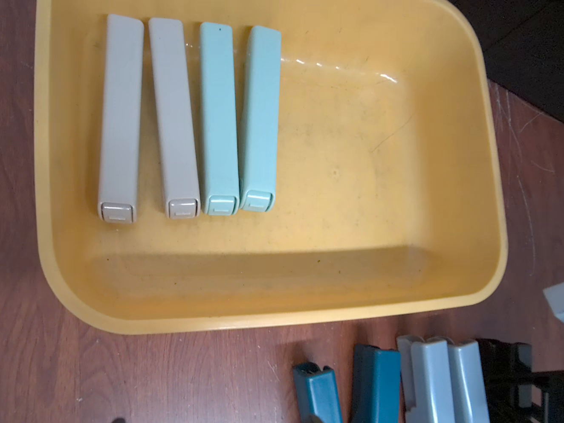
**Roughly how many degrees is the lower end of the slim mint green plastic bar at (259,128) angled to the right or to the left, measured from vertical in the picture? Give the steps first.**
Ends: lower (256,211); upper (264,26)
Result: To the left by 2 degrees

